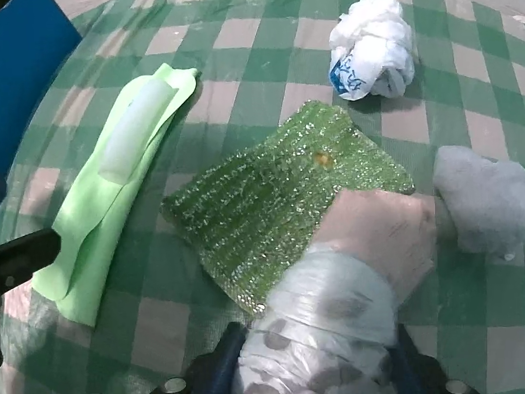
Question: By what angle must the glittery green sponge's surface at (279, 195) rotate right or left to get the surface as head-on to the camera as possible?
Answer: Turn it right by 2°

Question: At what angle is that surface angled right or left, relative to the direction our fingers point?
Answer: Right by 5°

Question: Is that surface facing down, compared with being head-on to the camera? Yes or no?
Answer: No

